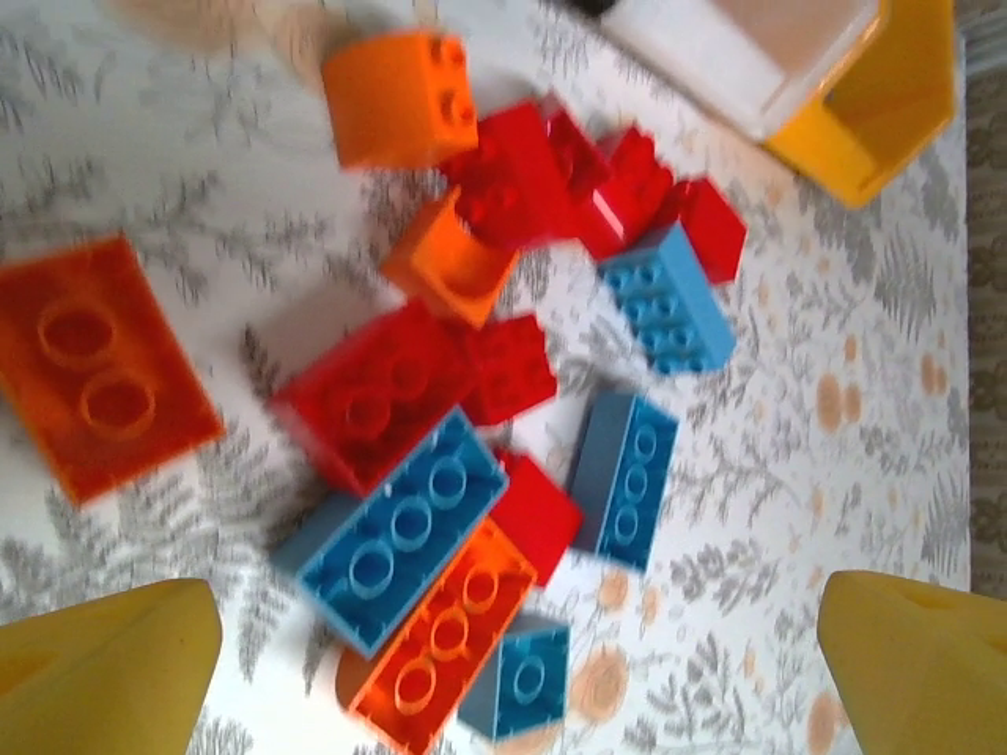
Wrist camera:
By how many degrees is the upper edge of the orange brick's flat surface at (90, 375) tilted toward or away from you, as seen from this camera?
away by 3°
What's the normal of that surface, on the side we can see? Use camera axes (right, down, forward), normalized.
(0.59, -0.05, -0.80)
